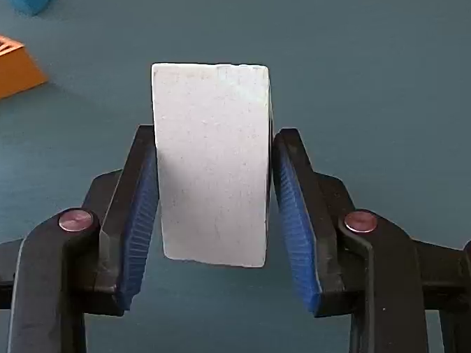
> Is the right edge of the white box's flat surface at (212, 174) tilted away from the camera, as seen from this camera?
Nope
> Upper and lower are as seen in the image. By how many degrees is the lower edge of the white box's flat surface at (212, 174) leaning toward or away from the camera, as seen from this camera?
23° away
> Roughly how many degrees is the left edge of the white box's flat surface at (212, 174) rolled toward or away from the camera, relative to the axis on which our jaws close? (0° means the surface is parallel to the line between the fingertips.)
11° away
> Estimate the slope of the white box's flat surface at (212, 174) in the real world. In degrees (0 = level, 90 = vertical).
47°
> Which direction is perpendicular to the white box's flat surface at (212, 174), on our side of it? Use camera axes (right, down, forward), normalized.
(-0.15, 0.38, -0.91)
